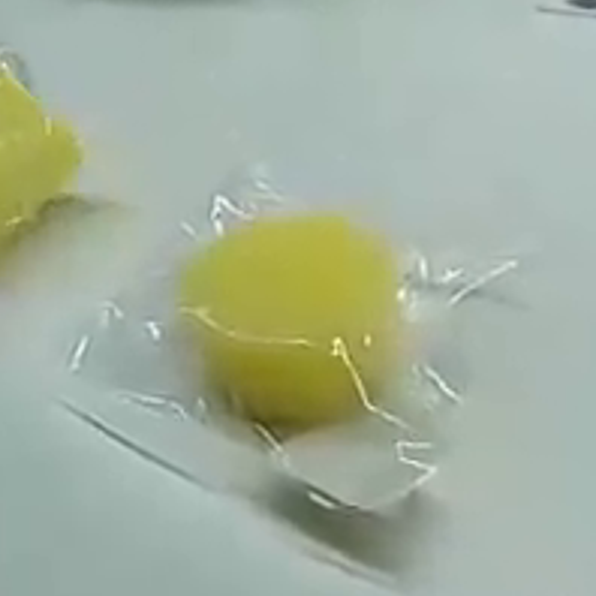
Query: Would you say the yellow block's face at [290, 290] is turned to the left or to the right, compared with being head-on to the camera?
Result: Left
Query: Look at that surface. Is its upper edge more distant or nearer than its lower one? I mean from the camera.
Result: More distant
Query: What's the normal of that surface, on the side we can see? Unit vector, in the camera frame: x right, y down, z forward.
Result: (-0.17, -0.68, -0.71)
